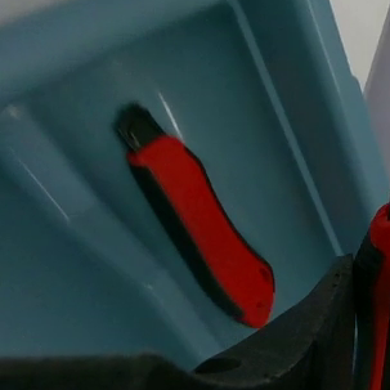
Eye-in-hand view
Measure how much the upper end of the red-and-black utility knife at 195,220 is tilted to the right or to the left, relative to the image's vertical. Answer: To the left by 33 degrees
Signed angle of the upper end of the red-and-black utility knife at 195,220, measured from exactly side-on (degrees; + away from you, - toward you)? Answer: -15
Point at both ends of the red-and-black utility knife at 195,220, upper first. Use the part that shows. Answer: 123,108 and 263,325
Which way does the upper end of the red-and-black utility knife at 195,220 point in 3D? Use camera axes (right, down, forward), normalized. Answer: (-0.49, -0.85, -0.20)
